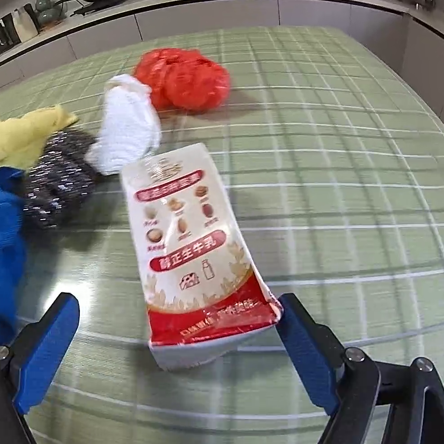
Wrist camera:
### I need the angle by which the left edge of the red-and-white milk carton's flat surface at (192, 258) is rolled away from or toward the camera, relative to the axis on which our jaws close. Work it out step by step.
Normal (right, down, forward): [-0.04, -0.50, -0.86]
Line between the fingertips: [0.98, 0.00, 0.17]
Result: Away by 11°.

